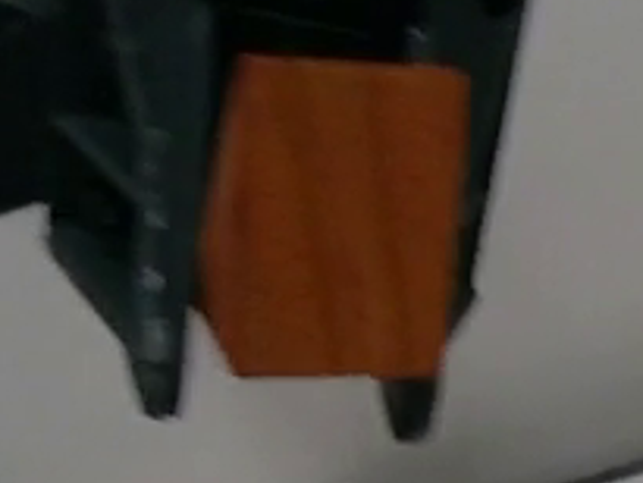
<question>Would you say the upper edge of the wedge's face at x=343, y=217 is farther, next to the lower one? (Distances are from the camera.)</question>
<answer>No</answer>
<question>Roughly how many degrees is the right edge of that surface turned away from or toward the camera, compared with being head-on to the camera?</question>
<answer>0 degrees</answer>
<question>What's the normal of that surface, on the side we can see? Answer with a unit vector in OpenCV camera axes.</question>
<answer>[-0.02, 0.28, -0.96]</answer>
